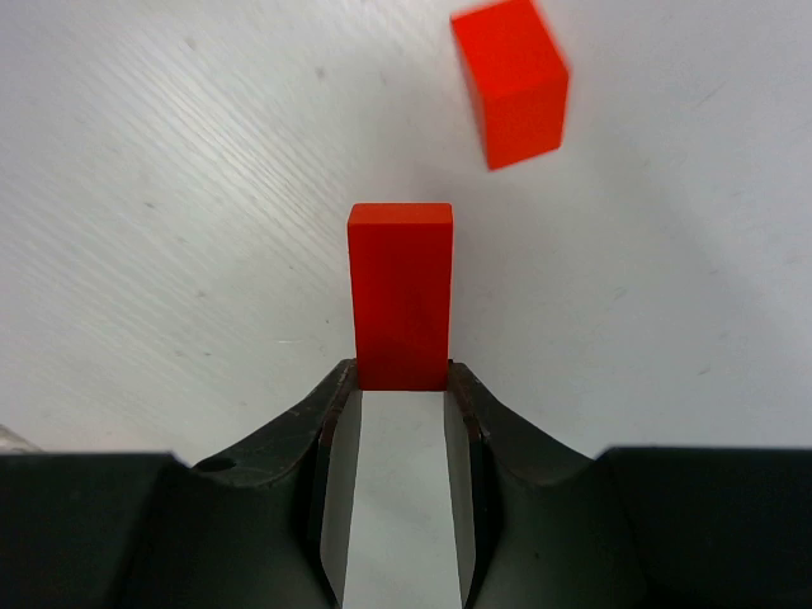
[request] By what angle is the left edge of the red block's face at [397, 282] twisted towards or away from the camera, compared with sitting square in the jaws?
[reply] 2° away
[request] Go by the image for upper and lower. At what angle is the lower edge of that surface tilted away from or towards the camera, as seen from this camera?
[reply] 28° away
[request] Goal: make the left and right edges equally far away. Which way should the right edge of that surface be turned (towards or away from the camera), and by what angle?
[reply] Turn it 3° away from the camera
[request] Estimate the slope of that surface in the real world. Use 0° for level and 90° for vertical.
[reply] 7°
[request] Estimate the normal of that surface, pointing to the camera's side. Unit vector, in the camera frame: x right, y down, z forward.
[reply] [-0.03, 0.50, -0.86]
